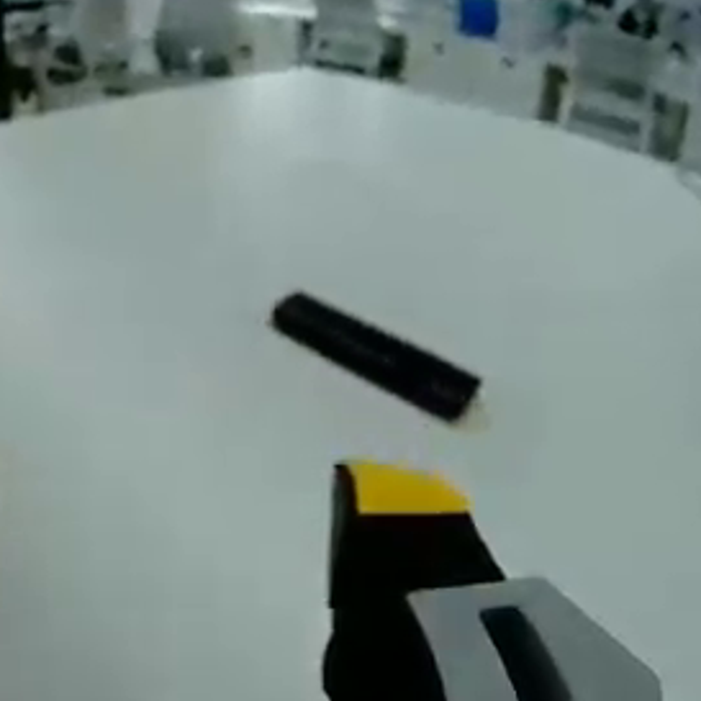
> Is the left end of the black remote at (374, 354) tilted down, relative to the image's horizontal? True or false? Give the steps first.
Ends: left (276, 305); right (470, 403)
Result: False.
